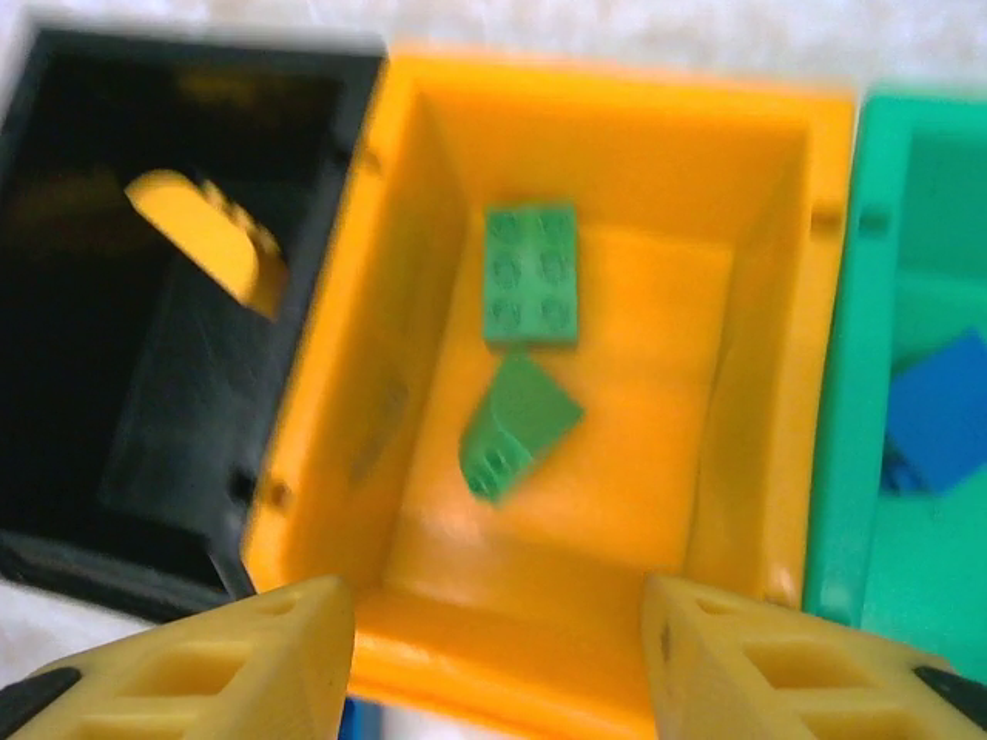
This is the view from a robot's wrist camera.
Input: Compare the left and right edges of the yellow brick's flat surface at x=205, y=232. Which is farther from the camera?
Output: Left
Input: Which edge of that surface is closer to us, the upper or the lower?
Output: Lower
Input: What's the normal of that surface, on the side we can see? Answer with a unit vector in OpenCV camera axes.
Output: [-0.15, -0.19, -0.97]
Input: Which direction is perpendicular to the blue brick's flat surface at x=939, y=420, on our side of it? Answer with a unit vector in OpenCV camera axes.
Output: [-0.15, -0.19, -0.97]
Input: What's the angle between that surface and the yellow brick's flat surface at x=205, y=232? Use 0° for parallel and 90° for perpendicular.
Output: 0°
